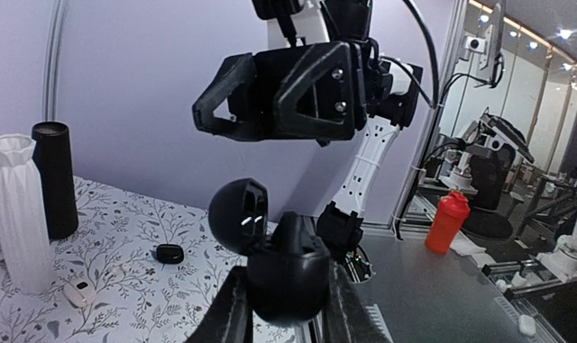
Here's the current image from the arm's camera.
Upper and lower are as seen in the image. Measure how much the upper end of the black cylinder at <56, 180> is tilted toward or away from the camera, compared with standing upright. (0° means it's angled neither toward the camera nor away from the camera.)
away by 2 degrees

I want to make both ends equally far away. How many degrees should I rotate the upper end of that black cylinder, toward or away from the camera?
turn it away from the camera by 26 degrees

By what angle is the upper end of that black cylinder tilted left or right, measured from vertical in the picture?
left by 8 degrees

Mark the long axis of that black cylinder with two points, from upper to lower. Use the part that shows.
<50, 121> and <66, 238>

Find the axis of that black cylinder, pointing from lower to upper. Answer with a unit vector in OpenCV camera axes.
x=0.15, y=-0.91, z=-0.38

